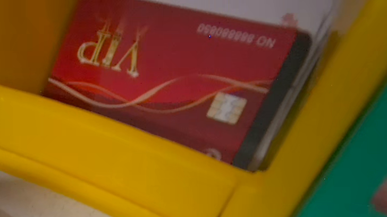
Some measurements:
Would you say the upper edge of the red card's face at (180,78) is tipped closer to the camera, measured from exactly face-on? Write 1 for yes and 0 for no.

0

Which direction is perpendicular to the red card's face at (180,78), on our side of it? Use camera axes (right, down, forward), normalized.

x=-0.04, y=-0.40, z=-0.91

